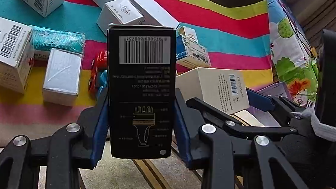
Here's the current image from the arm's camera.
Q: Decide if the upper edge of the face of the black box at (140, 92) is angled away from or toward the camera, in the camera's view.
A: Toward the camera
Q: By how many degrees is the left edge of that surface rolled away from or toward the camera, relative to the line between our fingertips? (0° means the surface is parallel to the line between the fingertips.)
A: 0 degrees
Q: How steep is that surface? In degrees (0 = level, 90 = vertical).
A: 44 degrees
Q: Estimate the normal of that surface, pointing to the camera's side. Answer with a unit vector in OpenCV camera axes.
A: (0.16, 0.28, -0.95)
